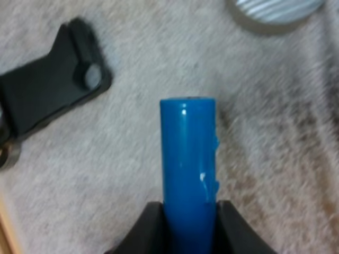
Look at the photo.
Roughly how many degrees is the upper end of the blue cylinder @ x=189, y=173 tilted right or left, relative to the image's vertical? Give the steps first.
Ends: upper x=188, y=98; lower x=189, y=253
Result: Left by 1°.

